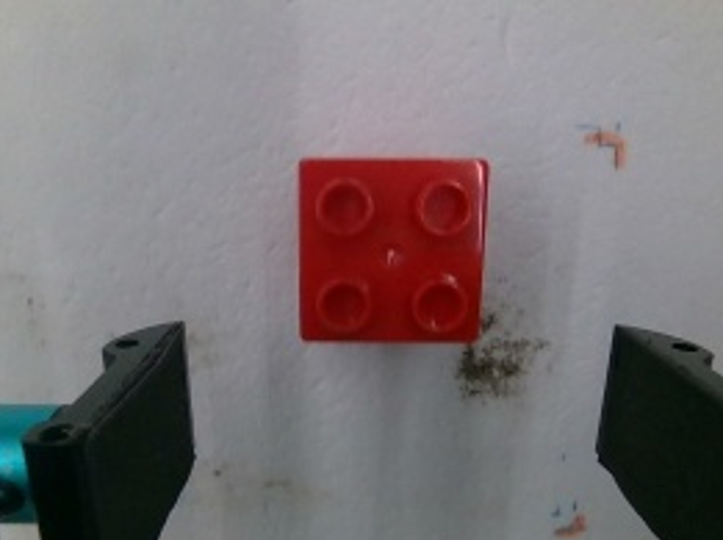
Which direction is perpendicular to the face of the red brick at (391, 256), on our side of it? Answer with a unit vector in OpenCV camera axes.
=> (0.05, 0.13, -0.99)
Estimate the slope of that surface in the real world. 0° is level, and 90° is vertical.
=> 1 degree
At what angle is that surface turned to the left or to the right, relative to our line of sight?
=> 6 degrees to the right
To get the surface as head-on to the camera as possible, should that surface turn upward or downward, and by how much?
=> turn it 6 degrees upward
